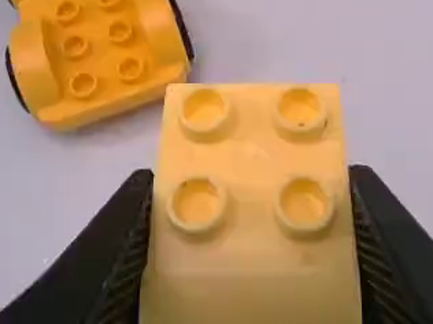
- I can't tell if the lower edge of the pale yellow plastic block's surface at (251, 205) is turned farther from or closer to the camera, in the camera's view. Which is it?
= Closer to the camera
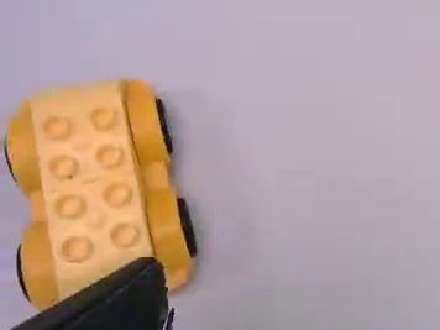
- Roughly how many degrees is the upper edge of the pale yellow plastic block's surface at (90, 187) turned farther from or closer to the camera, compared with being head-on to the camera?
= Farther from the camera by 8°
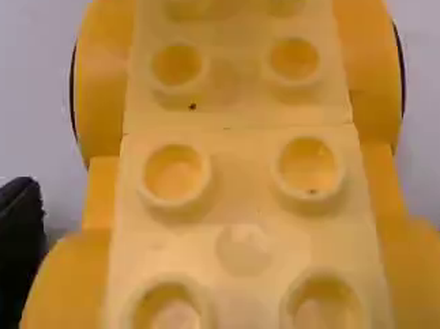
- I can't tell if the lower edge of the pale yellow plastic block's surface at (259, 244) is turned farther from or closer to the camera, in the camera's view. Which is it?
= Closer to the camera
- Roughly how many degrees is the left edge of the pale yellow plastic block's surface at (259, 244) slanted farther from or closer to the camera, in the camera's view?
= Farther from the camera by 1°
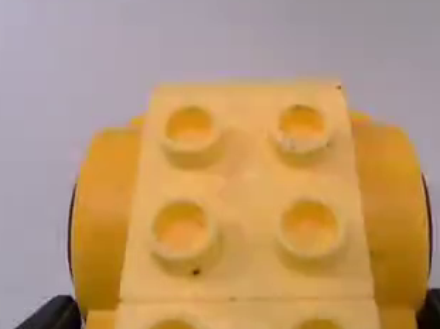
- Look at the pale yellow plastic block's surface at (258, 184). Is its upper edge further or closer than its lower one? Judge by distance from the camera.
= Further
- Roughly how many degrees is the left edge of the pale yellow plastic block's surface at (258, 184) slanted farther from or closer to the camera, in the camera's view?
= 0°
